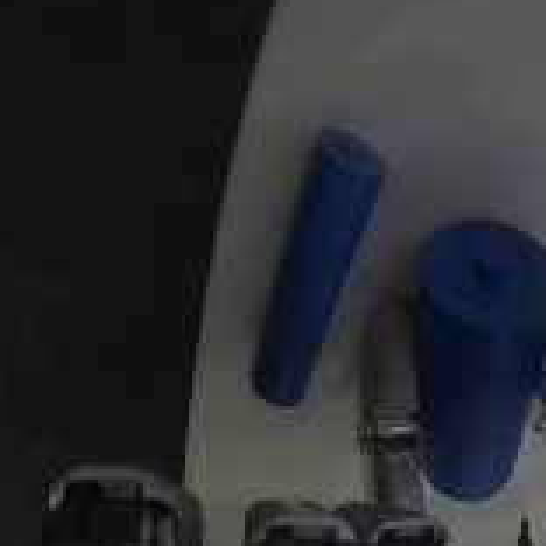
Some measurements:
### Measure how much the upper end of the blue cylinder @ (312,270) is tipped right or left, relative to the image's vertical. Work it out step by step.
Ends: upper (358,139); lower (272,403)
Result: right by 18 deg

